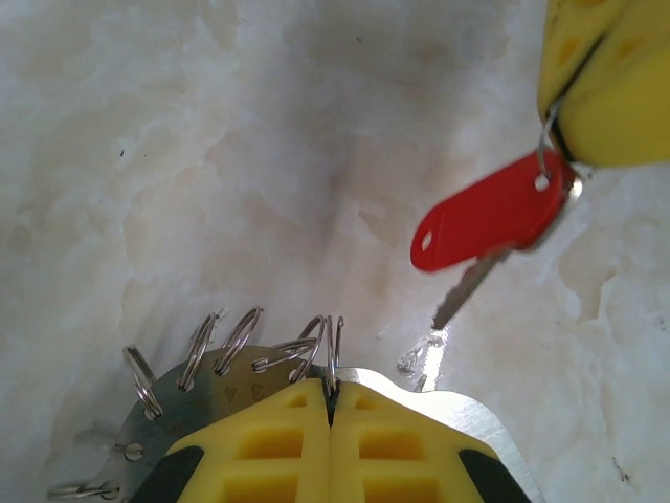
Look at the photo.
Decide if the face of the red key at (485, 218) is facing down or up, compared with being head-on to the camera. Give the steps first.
Normal (right, down, forward): (-0.87, -0.30, -0.39)
Result: up

